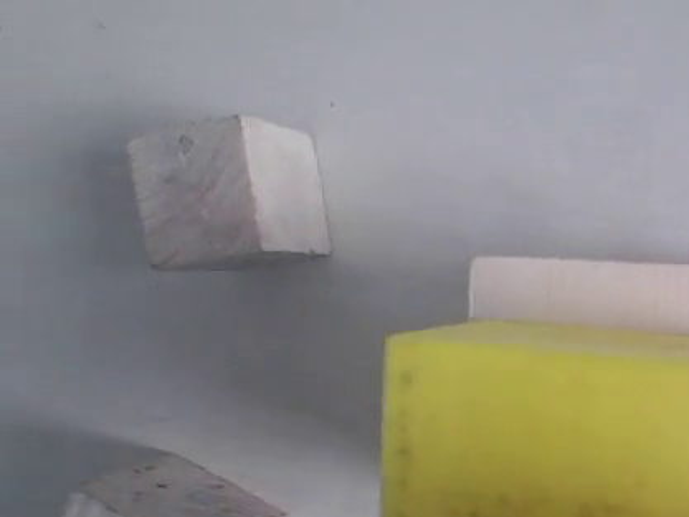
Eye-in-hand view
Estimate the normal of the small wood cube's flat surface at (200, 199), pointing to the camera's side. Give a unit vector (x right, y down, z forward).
x=-0.46, y=0.02, z=-0.89
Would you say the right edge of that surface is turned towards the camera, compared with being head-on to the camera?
yep
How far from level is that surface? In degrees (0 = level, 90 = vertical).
0°
